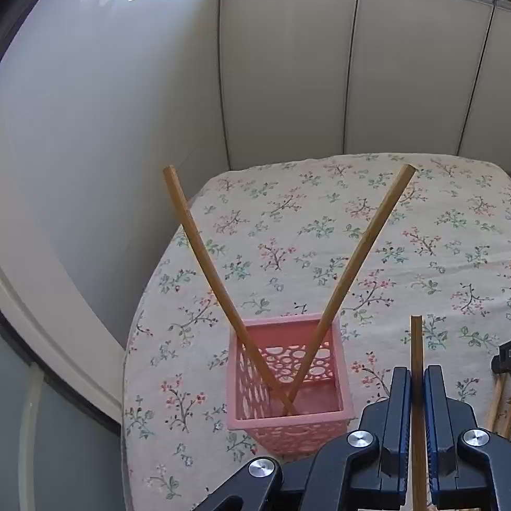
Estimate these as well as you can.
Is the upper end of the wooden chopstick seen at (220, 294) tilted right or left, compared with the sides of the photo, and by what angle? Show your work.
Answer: Ends: upper (168, 165); lower (294, 414)
Result: Left by 27°.
